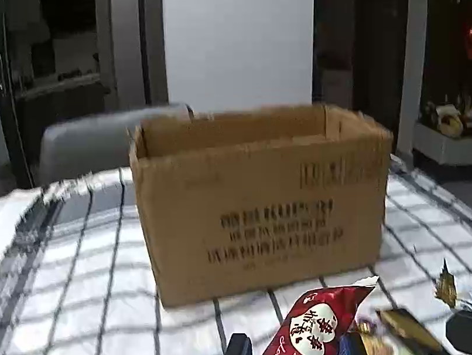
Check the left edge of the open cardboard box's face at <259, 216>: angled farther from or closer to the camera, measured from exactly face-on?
closer to the camera

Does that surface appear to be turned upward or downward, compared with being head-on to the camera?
downward

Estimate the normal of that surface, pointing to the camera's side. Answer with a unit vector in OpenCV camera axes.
(0.19, 0.37, -0.91)

